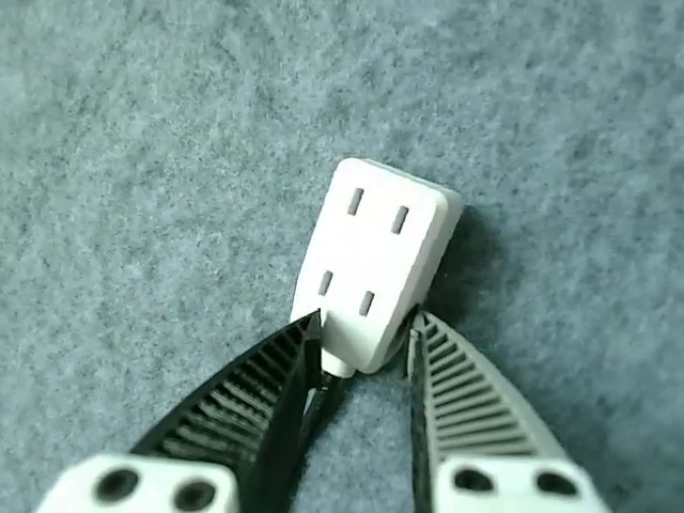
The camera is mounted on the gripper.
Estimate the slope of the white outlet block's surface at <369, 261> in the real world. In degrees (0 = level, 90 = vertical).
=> 15 deg.
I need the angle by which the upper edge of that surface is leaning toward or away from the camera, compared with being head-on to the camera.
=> 4 deg toward.
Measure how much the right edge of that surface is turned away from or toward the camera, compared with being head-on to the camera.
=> 27 deg toward.
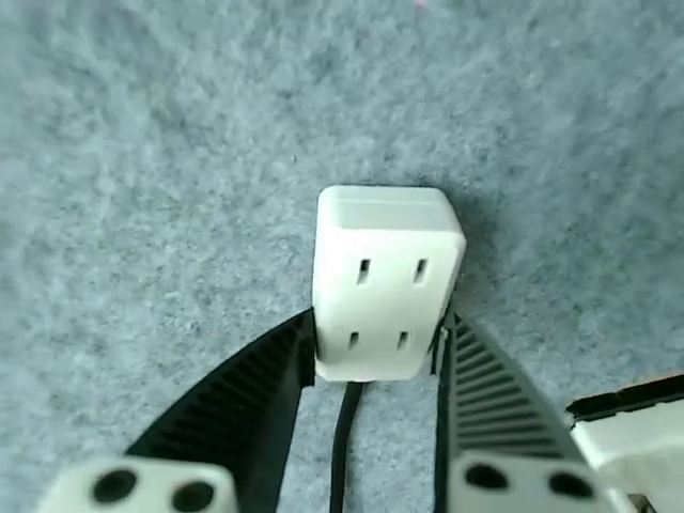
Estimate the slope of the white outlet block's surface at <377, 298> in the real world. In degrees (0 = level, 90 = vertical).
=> 7 deg.
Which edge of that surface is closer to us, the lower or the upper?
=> Upper.
